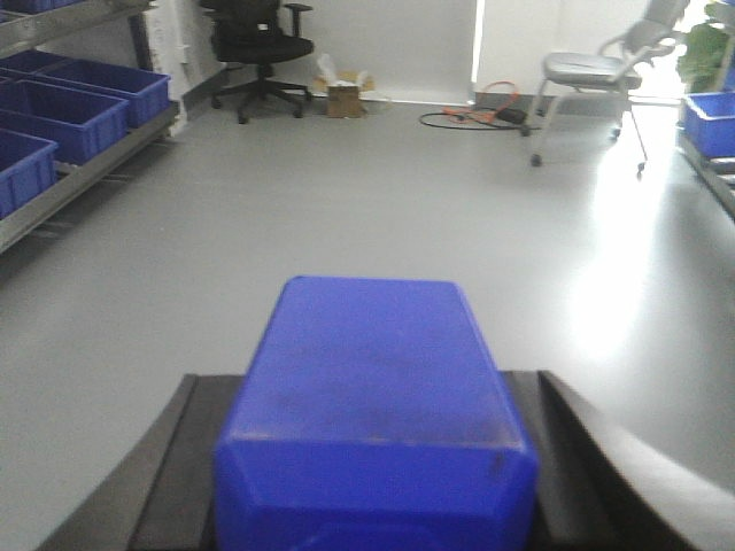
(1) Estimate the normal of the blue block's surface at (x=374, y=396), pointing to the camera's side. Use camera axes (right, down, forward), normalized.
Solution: (0.00, -0.91, -0.42)
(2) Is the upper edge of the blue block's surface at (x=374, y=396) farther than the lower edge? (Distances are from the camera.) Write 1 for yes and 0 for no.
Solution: 1
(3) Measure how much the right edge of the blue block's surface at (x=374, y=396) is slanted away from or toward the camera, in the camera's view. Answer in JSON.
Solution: {"direction": "away", "degrees": 1}
